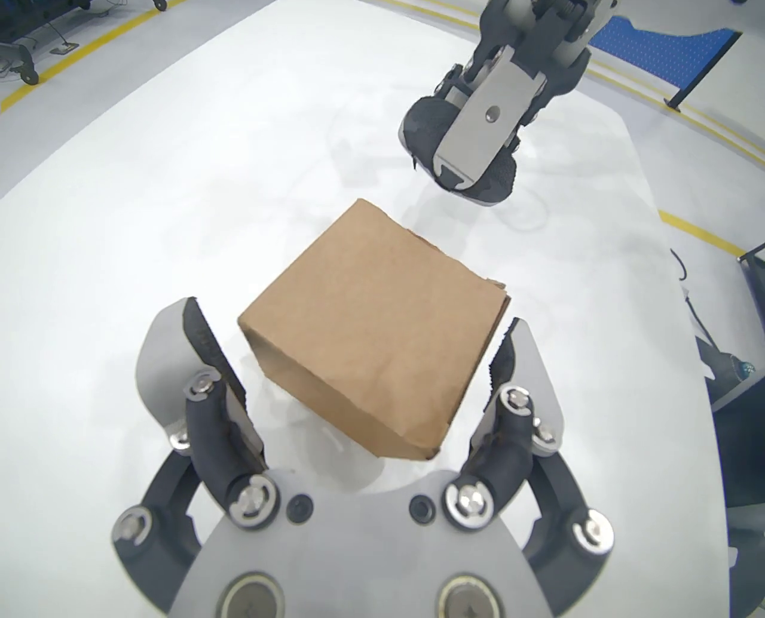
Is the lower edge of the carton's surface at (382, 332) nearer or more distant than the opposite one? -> nearer
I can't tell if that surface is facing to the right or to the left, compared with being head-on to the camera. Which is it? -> to the right
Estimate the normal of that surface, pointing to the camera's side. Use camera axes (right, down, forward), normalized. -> x=0.22, y=-0.43, z=-0.87
